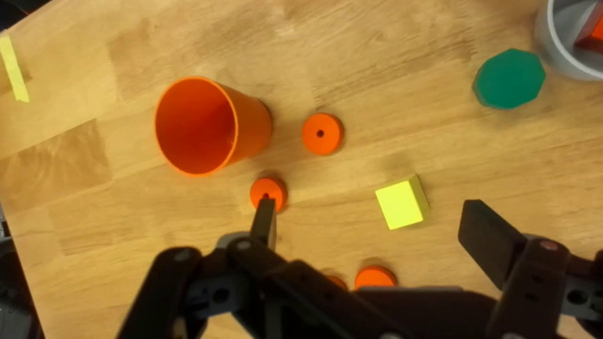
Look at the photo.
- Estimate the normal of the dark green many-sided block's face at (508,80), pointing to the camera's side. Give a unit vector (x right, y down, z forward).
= x=-0.36, y=0.19, z=-0.91
